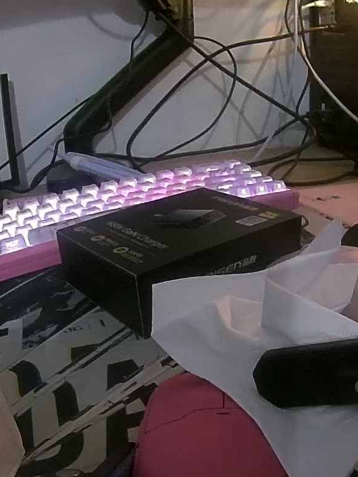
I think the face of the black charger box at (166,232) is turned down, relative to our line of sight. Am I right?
No.
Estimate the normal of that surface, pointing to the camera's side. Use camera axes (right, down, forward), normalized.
(-0.06, -0.93, -0.37)
